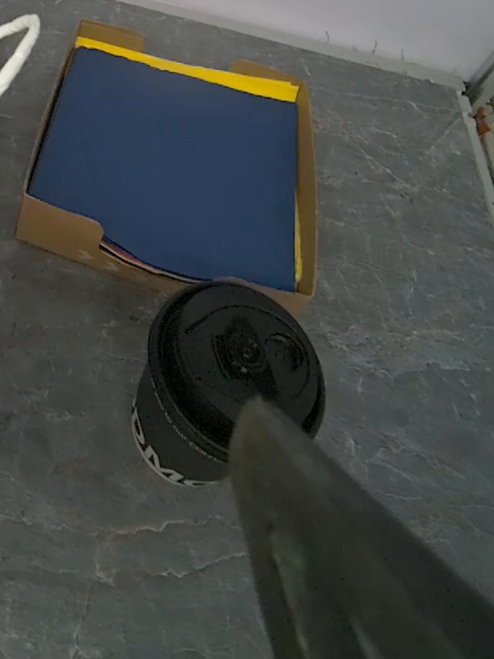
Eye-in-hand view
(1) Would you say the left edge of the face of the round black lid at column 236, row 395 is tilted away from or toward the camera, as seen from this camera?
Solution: toward the camera
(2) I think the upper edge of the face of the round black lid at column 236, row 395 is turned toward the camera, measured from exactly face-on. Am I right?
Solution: no
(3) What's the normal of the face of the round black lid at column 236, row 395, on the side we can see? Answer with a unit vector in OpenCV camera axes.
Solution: (0.42, -0.44, -0.79)
